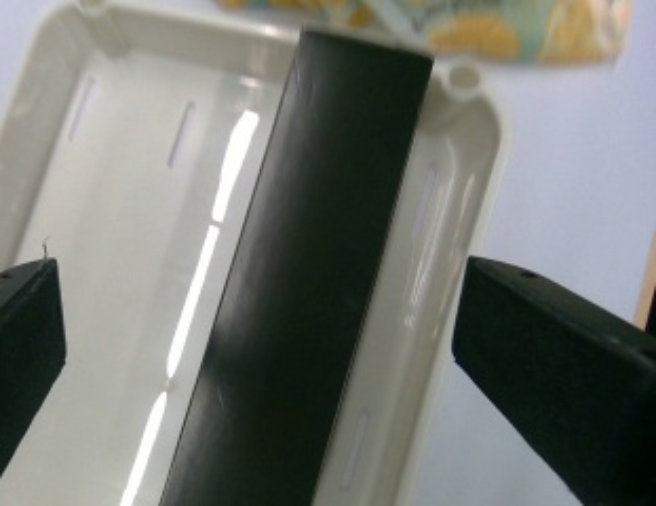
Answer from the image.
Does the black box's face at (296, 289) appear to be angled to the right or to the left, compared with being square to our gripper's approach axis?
To the left
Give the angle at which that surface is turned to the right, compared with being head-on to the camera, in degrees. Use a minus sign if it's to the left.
1
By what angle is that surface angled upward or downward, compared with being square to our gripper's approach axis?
24° upward
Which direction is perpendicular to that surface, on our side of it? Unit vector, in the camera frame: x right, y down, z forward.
(0.09, -0.11, -0.99)
